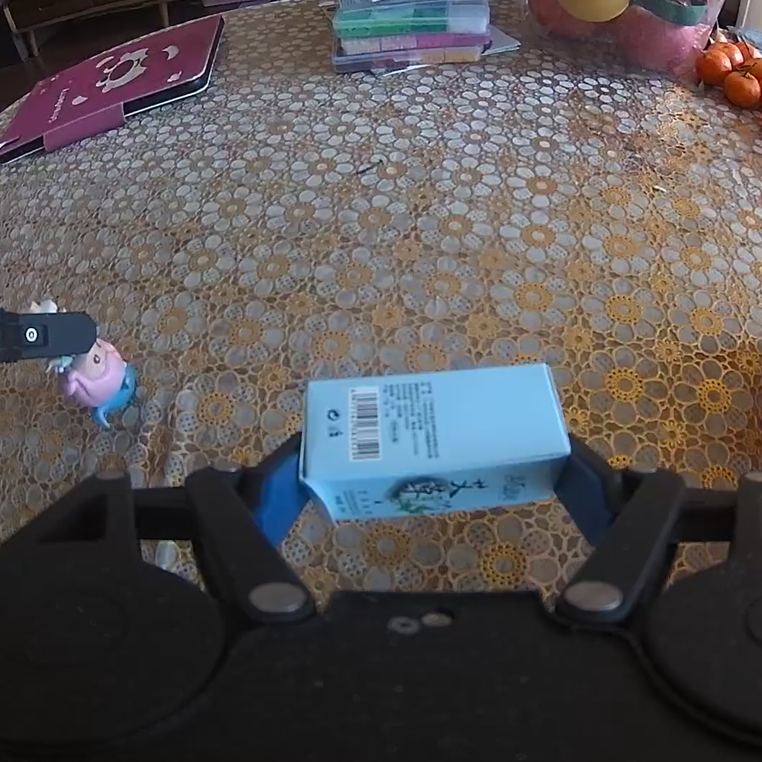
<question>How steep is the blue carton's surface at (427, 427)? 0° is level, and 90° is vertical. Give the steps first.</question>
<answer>Normal (right, down, forward): x=-0.09, y=-0.57, z=-0.82
Up: x=-0.11, y=-0.47, z=-0.87
Result: 7°</answer>
